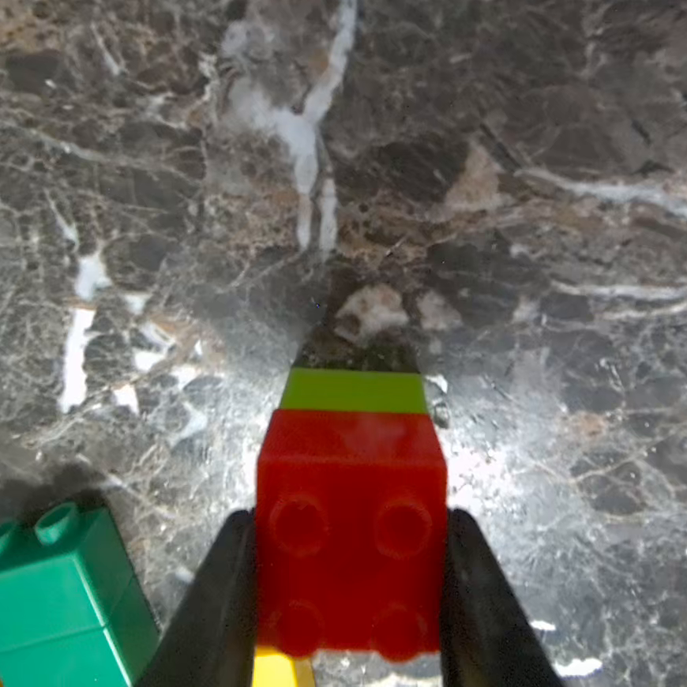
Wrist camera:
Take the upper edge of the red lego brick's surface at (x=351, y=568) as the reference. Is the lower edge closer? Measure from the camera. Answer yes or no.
No

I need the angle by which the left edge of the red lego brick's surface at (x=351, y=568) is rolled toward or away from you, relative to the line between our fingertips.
0 degrees

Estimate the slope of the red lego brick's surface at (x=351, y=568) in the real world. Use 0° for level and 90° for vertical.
12 degrees

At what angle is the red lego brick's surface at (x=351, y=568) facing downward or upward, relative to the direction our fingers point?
28 degrees up

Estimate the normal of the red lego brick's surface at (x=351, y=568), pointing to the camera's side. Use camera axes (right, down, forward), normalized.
(-0.01, 0.18, -0.98)

